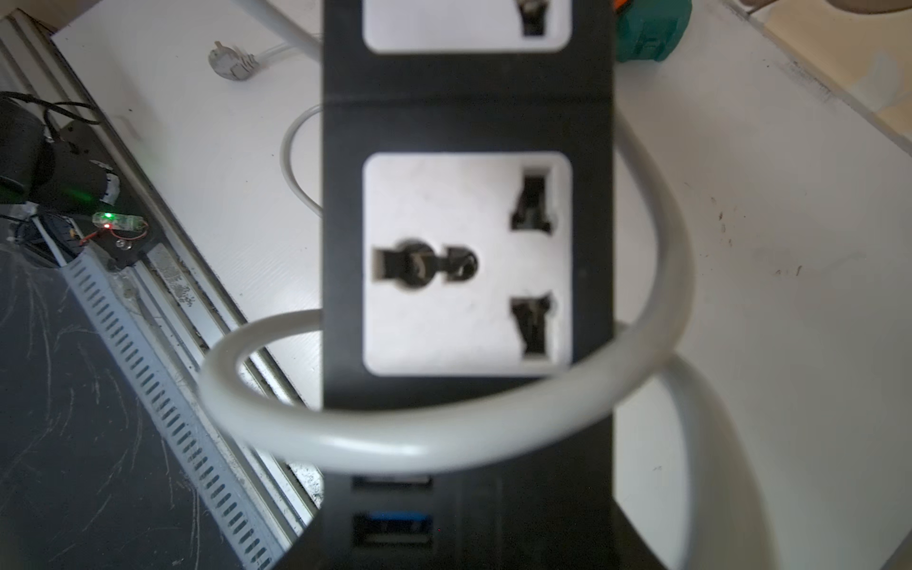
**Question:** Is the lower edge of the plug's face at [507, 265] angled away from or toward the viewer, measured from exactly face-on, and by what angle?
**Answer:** Toward by 4°

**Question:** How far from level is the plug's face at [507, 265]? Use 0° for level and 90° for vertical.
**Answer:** 8°

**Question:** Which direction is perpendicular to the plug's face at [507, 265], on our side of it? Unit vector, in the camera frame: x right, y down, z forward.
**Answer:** x=-0.03, y=-0.01, z=-1.00

